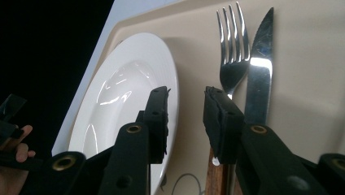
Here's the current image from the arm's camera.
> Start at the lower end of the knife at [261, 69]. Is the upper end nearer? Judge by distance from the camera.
No
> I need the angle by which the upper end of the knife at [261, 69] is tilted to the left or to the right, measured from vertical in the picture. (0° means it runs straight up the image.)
Right by 5 deg
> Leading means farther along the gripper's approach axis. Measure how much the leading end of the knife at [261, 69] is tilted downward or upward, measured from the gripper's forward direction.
Up by 59 deg
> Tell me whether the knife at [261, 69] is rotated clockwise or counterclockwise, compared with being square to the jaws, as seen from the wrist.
CW
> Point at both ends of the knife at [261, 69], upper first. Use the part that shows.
[265, 9] and [256, 124]
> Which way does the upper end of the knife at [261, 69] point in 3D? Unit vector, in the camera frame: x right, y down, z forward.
(0.19, -0.95, 0.23)
